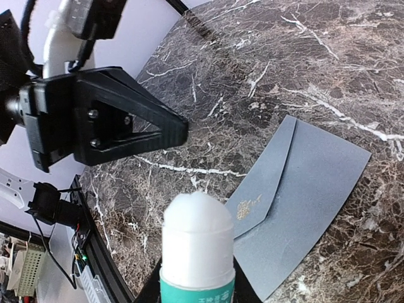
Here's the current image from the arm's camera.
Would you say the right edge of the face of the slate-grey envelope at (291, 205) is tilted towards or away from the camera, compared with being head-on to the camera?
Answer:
towards
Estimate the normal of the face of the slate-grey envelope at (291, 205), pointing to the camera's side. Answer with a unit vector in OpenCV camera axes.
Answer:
[-0.60, -0.42, -0.68]
